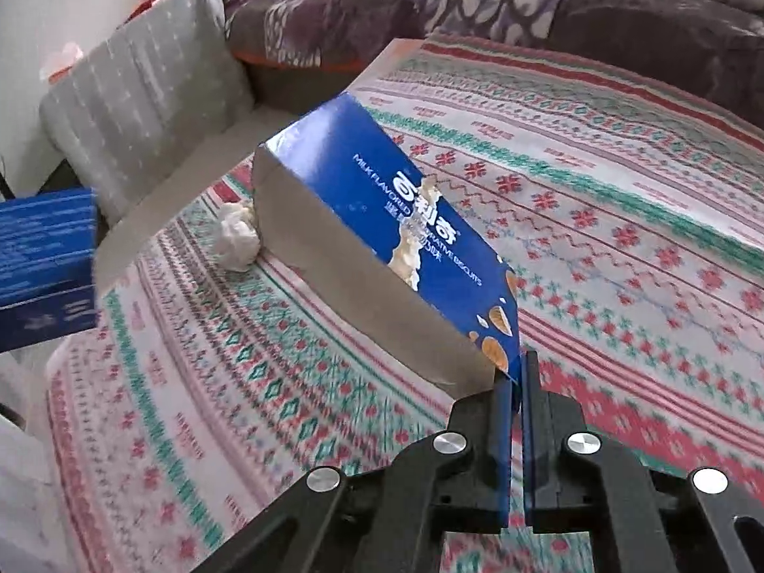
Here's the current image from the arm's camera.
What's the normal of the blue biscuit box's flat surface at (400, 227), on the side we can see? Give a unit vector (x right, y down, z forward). [0.64, -0.43, -0.64]
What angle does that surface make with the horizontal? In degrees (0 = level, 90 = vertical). 58 degrees
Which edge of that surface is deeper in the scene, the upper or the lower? the upper edge
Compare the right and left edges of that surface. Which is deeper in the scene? the right edge
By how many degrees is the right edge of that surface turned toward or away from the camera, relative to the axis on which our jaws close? away from the camera by 54 degrees
